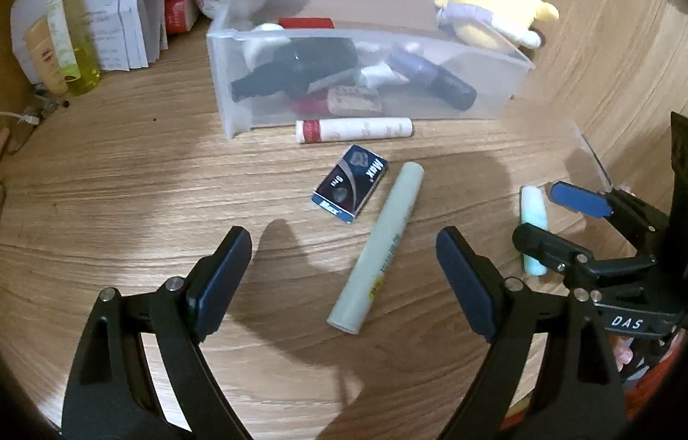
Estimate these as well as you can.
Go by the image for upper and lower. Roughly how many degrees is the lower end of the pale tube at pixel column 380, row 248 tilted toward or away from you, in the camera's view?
Toward by 30 deg

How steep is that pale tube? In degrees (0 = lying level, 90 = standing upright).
1 deg

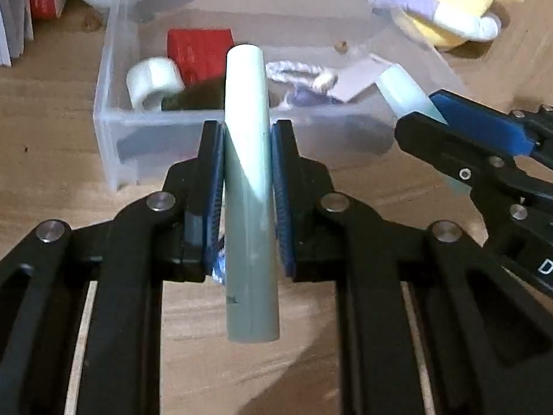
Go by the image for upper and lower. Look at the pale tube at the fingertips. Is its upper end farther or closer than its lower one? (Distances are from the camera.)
Farther

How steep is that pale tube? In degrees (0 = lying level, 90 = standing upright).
15 deg

